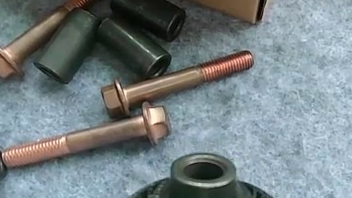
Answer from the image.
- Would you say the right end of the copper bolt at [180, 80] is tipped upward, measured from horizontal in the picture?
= yep
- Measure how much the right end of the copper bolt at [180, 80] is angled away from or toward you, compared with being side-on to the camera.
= 11° away from me
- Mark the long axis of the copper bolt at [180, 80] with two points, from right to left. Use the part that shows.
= [253, 57] and [105, 105]
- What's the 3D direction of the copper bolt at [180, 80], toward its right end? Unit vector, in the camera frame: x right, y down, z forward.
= [0.93, -0.32, 0.16]
